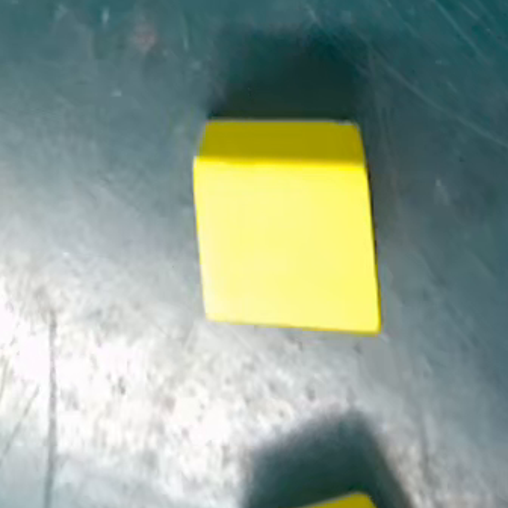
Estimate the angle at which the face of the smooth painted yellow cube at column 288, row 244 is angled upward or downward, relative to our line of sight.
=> 20 deg downward
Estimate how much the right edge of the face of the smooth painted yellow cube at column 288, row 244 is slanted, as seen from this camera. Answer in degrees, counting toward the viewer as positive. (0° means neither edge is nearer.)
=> 2
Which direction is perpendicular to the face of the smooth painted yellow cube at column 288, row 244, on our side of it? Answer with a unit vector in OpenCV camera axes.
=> x=-0.06, y=0.35, z=-0.94
